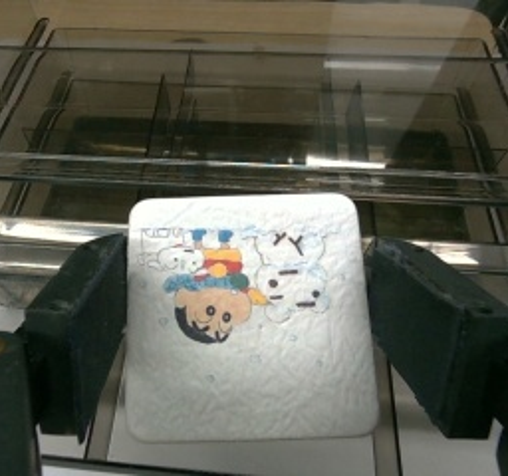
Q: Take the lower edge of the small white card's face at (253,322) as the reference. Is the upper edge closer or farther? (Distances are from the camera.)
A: Farther.
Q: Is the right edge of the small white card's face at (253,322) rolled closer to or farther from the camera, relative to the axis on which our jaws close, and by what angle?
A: 1 deg closer.
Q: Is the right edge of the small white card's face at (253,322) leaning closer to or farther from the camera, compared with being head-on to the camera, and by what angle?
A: 5 deg farther.
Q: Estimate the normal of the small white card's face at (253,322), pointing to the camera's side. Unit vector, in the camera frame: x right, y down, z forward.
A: x=0.08, y=-0.36, z=-0.93
